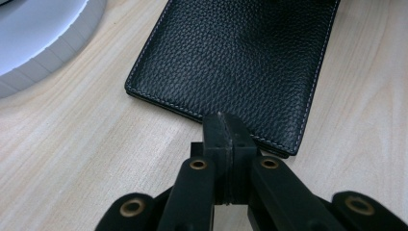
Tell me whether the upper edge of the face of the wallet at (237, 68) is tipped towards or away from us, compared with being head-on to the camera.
away
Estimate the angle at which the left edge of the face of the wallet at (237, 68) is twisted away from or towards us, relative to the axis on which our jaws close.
1° away
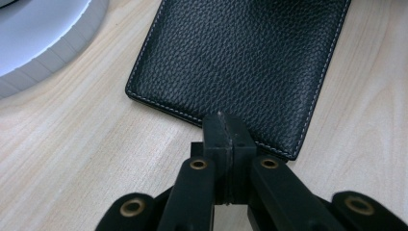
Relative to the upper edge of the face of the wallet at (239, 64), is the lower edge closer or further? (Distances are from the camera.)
closer
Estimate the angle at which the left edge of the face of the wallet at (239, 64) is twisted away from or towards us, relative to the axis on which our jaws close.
3° away
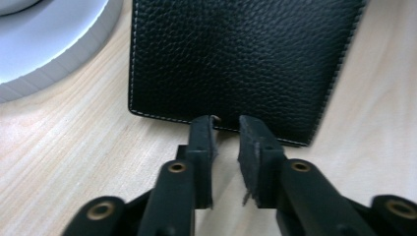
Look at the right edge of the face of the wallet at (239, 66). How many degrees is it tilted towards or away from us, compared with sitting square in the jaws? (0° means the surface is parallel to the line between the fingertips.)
5° towards
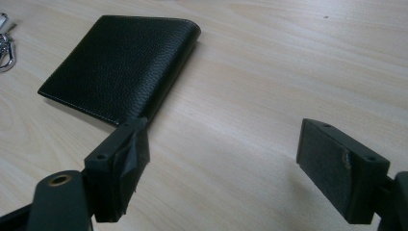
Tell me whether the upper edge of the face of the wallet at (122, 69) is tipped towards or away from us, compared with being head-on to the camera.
away
